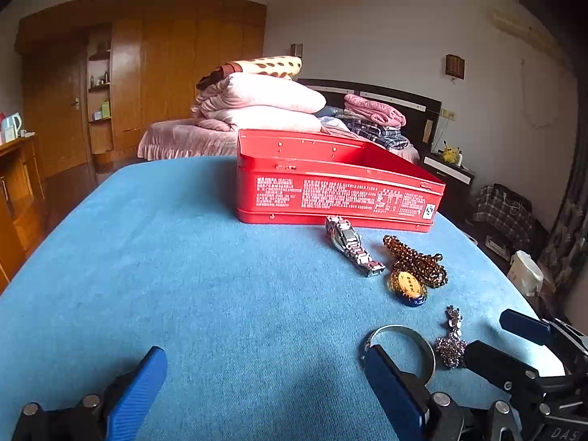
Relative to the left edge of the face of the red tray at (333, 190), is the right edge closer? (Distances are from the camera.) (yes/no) no
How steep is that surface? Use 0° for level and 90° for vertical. 89 degrees
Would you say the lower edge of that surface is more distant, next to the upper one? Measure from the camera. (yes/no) yes
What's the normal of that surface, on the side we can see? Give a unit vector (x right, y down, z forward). [0.19, 0.46, -0.87]
